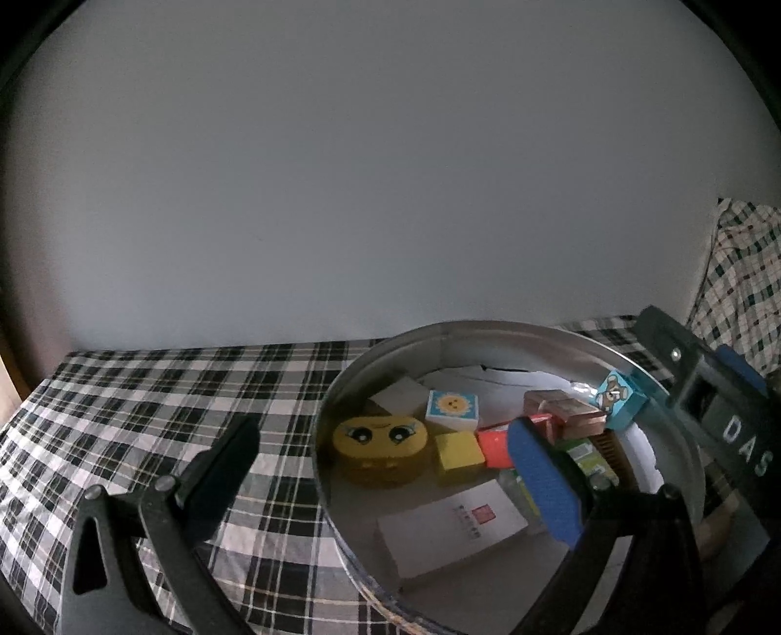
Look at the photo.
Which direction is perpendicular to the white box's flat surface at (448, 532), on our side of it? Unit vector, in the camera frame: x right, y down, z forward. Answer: x=0.00, y=-0.89, z=-0.45
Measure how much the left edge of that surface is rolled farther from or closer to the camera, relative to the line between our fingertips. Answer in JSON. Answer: {"direction": "farther", "degrees": 1}
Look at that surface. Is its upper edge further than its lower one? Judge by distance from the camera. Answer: Yep.
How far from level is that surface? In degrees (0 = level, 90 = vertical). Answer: 2°.
